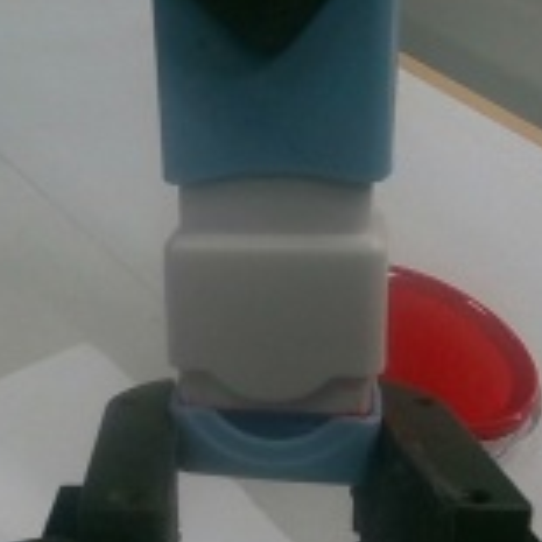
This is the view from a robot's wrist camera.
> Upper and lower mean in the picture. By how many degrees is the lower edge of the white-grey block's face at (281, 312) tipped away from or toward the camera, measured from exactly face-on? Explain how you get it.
Normal (right, down, forward): (0.01, 0.37, -0.93)
Result: away by 25 degrees
